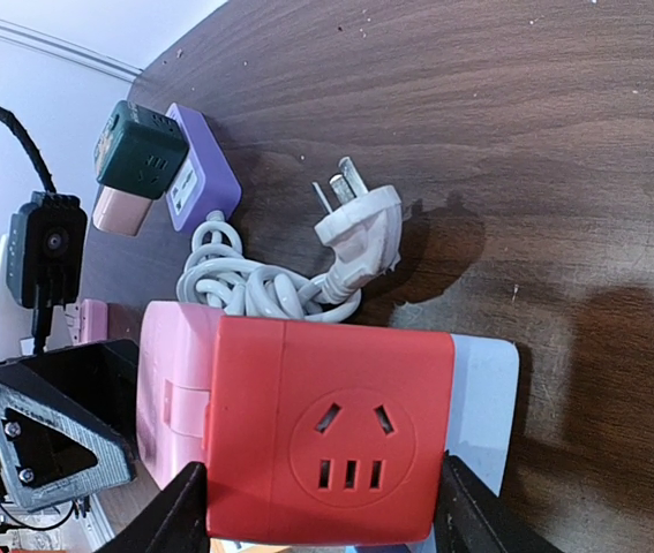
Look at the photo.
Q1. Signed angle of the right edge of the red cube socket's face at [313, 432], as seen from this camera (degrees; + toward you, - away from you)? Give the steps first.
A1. Normal (right, down, forward): [0.16, -0.16, -0.97]
Result: -8

